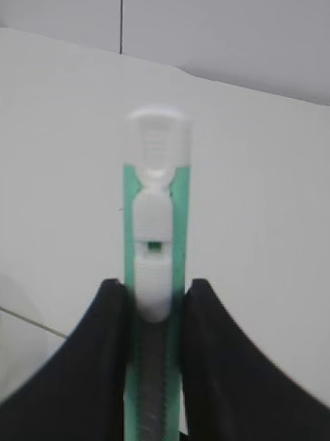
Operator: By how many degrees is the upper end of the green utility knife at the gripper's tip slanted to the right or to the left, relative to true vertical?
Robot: 2 degrees to the left
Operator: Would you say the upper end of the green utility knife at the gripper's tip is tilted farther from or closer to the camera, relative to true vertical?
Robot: Farther from the camera
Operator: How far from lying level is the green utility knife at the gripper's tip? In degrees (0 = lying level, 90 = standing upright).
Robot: 72 degrees
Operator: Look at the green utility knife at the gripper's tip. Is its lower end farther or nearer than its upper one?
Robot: Farther
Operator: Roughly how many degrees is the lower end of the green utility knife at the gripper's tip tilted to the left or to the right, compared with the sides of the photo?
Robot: 1 degree to the left
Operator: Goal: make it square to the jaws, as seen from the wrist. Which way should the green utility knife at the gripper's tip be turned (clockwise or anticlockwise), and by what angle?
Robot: Turn it 1 degree anticlockwise
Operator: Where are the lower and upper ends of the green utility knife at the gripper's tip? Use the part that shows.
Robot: (152, 440) and (158, 105)
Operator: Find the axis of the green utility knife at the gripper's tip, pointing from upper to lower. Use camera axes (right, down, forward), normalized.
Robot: x=-0.02, y=0.94, z=0.35
